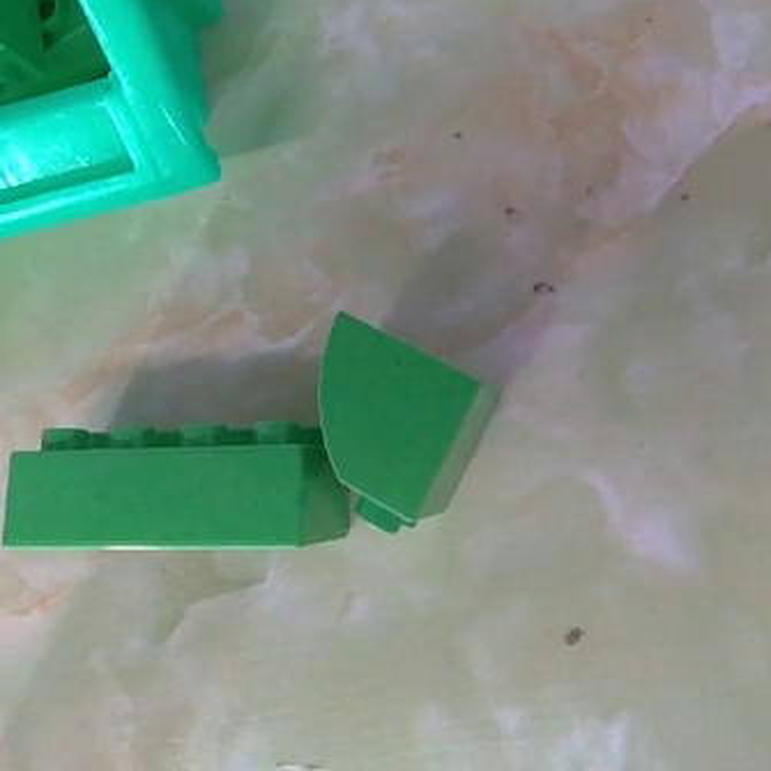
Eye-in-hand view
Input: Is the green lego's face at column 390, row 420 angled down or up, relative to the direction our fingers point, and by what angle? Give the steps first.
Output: Normal (right, down, forward): (-0.22, -0.09, -0.97)
Fingers: (0.03, -0.58, 0.82)
Result: up by 41°
